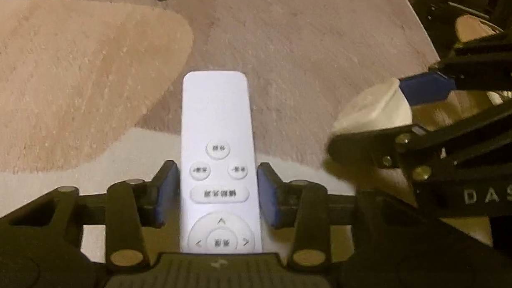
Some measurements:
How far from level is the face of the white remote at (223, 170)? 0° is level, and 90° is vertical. 3°
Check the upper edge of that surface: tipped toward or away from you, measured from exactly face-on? away
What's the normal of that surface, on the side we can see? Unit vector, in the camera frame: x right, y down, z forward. [0.14, -0.45, -0.88]
